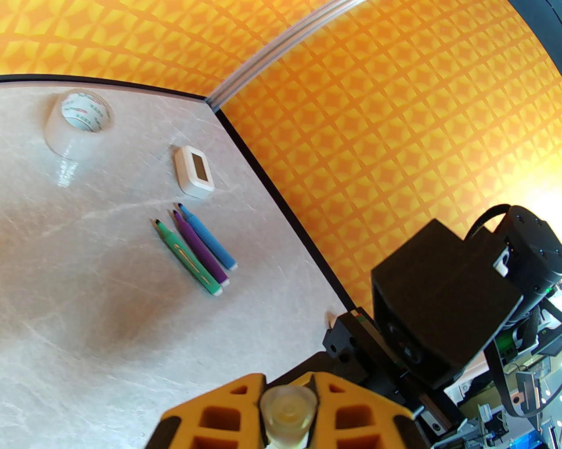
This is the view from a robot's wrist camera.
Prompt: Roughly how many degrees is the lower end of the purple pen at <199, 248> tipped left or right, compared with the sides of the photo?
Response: 35 degrees right

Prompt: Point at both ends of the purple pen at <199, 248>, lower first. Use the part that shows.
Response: <226, 285> and <173, 211>

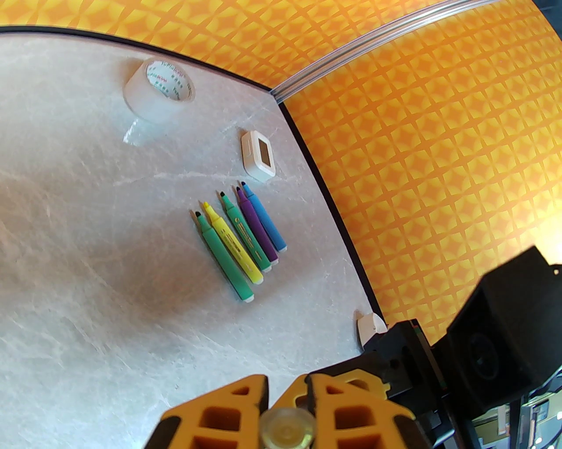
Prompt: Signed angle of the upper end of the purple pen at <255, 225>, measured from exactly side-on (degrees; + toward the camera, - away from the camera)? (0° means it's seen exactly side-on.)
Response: -6

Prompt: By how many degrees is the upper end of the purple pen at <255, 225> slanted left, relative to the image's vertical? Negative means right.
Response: 28

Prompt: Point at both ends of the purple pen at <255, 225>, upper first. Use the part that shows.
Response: <236, 187> and <276, 263>

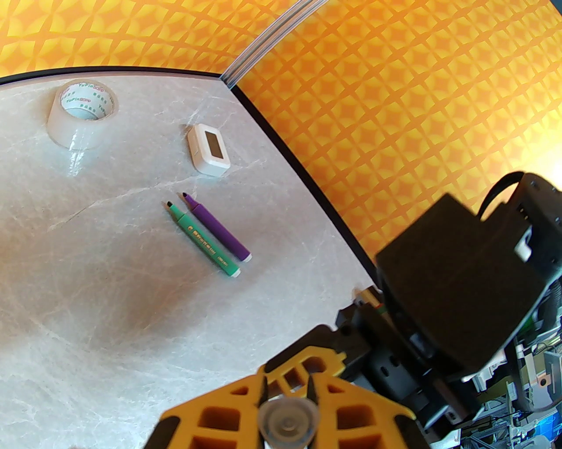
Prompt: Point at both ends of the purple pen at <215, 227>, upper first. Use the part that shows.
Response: <182, 193> and <249, 260>

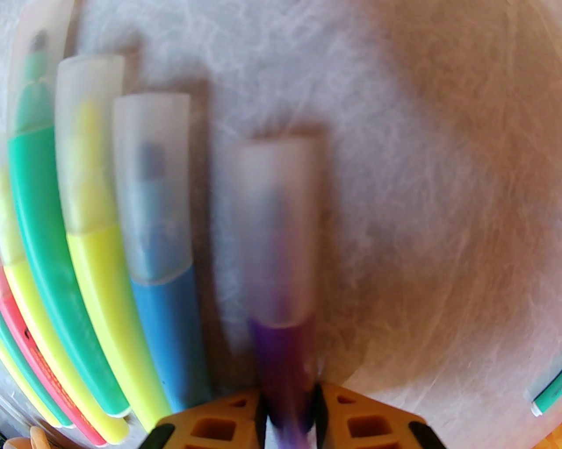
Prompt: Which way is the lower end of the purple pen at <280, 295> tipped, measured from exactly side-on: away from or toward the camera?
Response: away

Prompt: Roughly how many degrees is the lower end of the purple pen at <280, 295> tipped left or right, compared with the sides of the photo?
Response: 4 degrees right

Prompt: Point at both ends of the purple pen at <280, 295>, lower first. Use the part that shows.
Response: <292, 447> and <269, 138>

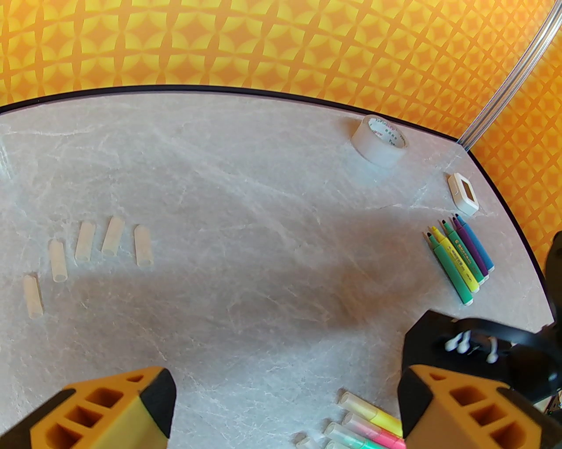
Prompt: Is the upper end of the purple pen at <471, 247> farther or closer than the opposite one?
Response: farther

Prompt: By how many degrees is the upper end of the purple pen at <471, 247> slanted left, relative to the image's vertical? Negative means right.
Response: 31

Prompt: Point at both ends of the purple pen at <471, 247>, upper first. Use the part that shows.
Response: <452, 217> and <488, 278>

